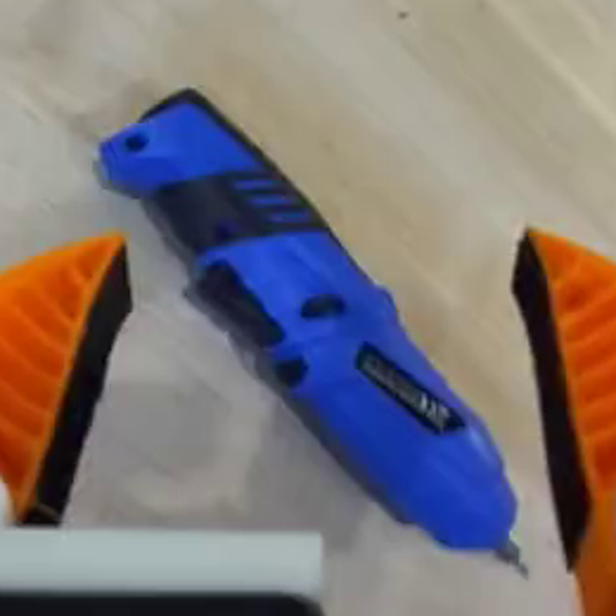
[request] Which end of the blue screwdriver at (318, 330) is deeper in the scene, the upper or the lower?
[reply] lower
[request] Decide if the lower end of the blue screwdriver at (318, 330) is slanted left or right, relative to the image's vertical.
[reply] right
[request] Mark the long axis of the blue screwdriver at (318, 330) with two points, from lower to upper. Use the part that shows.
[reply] (504, 571) and (147, 108)
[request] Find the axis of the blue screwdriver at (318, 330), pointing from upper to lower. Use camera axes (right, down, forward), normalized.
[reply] x=0.60, y=0.77, z=0.22
